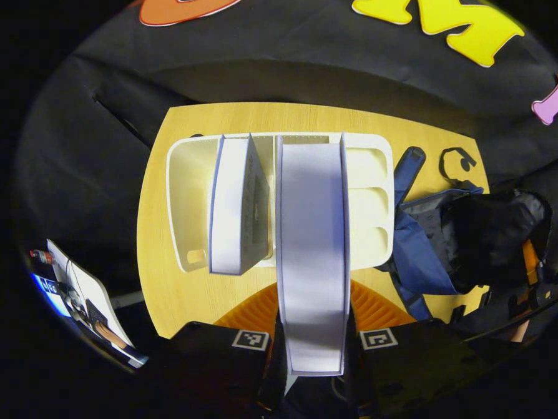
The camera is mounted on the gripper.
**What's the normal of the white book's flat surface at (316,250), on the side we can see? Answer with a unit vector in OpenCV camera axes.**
x=-0.15, y=-0.15, z=-0.98

